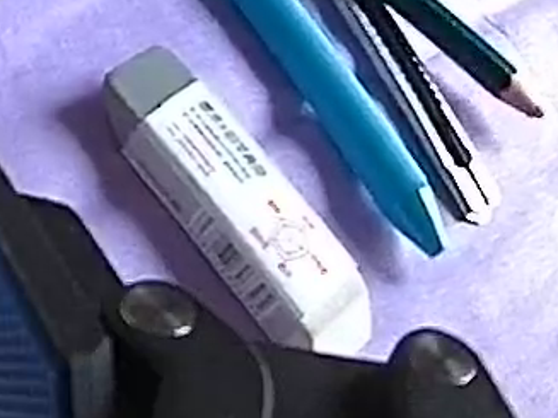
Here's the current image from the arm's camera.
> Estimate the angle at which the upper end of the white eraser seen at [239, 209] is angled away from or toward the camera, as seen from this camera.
away by 5 degrees
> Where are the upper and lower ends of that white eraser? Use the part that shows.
[114, 69] and [358, 351]
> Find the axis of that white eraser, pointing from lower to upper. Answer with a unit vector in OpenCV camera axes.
[-0.68, -0.73, 0.06]
